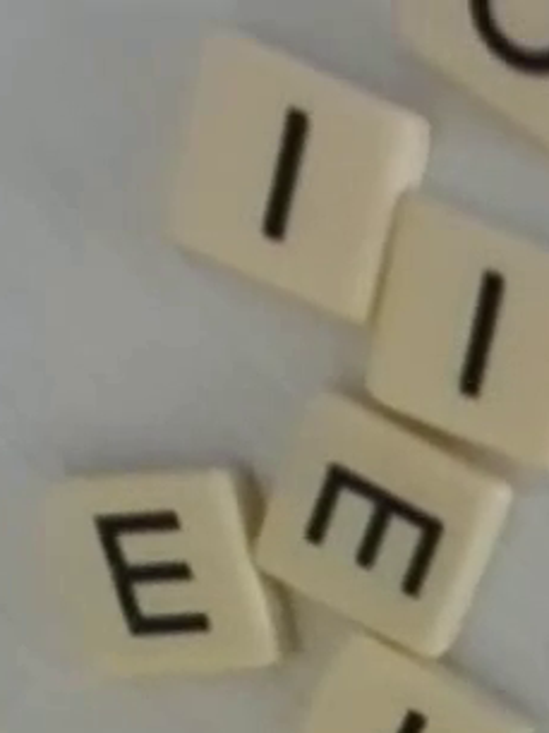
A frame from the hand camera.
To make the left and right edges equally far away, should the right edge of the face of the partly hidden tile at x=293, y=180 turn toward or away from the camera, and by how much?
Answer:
Turn it away from the camera by 29 deg.
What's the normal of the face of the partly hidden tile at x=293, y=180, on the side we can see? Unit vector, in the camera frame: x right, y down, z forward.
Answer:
(-0.50, 0.10, -0.86)
